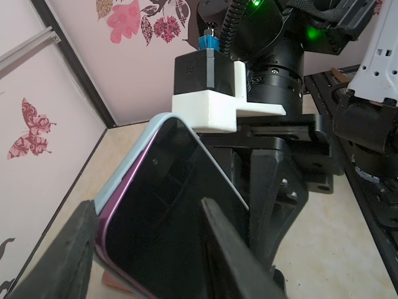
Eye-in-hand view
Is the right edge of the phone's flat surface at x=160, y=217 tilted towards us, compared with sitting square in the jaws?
No.

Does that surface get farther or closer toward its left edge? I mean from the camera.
Closer.

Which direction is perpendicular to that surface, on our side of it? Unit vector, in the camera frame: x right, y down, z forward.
(0.79, 0.02, -0.61)

